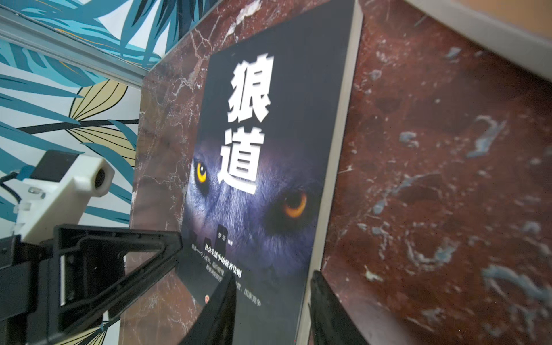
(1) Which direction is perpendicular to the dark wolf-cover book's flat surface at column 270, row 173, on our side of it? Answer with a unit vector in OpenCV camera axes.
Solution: [-0.62, -0.09, -0.78]
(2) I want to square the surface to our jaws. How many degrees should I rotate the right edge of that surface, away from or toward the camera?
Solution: turn it away from the camera by 40°
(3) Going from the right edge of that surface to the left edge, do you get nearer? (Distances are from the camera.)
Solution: nope
